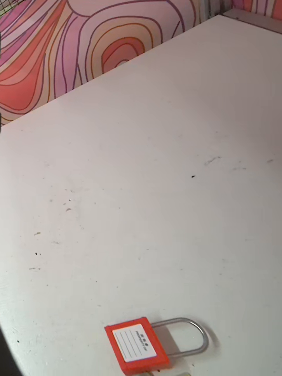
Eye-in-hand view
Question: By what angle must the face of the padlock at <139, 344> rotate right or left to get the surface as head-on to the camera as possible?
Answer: turn it right by 6 degrees

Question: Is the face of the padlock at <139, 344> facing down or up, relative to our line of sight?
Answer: up

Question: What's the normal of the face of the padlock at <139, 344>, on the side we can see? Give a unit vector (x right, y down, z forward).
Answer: [-0.12, -0.60, -0.79]

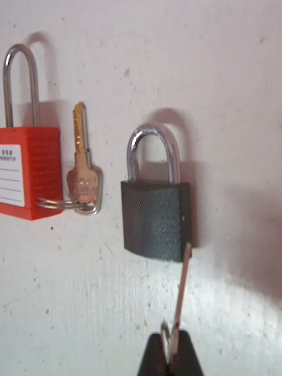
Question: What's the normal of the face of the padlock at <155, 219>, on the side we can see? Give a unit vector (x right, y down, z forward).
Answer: [-0.63, 0.13, -0.77]

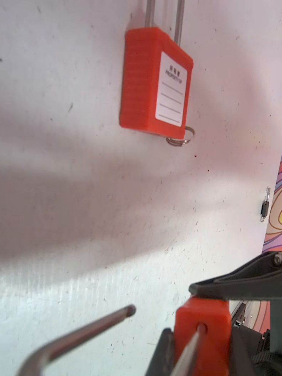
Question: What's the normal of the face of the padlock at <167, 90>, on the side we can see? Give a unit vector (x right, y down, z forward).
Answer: [0.76, 0.18, -0.63]

